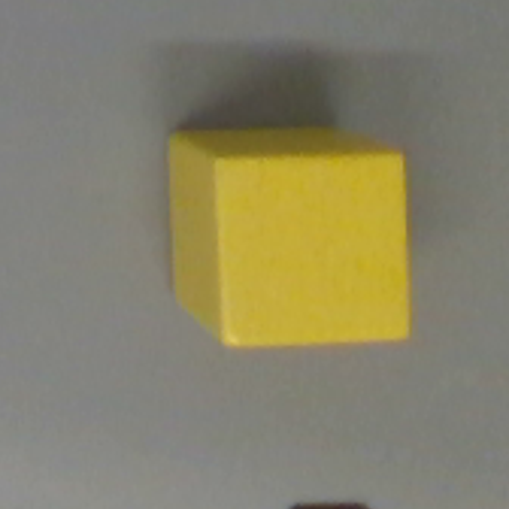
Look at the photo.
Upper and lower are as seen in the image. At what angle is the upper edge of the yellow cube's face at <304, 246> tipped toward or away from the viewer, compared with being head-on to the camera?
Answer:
10° toward the viewer
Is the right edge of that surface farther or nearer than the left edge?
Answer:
Farther
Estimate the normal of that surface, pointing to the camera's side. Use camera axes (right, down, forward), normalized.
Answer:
x=0.28, y=0.18, z=-0.94
